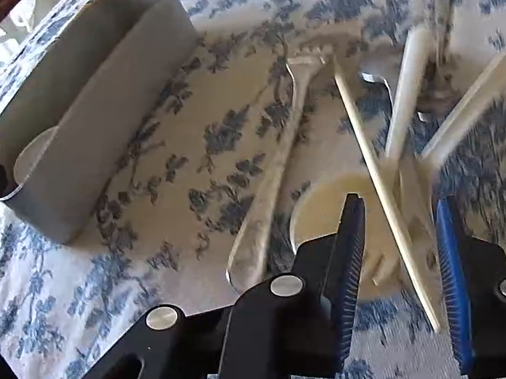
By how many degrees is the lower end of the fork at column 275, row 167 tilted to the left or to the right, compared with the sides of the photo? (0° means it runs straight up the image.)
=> 17° left
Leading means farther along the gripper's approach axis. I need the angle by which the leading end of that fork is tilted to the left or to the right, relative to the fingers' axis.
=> 7° right
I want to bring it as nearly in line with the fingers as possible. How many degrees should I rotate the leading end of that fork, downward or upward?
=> turn it 35° down
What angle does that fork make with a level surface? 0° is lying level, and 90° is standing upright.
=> 1°
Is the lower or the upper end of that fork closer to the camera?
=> lower
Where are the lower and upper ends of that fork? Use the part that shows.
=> column 239, row 293 and column 317, row 43
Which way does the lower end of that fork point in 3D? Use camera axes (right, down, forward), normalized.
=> [-0.29, 0.87, -0.40]
